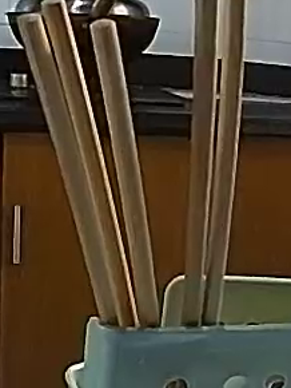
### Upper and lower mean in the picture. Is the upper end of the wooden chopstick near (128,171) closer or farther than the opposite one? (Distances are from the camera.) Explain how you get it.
Ends: upper (101,18); lower (150,325)
Axis, lower to upper (right, down, forward): x=-0.11, y=-0.83, z=-0.55
Result: closer

